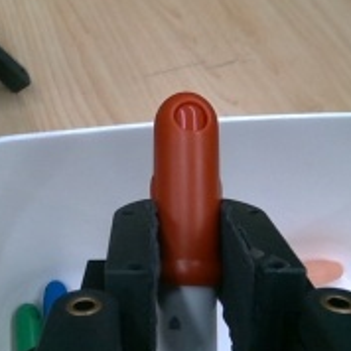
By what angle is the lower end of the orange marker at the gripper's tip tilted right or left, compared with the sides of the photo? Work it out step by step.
Ends: lower (x=190, y=285); upper (x=184, y=93)
Result: Right by 2 degrees.

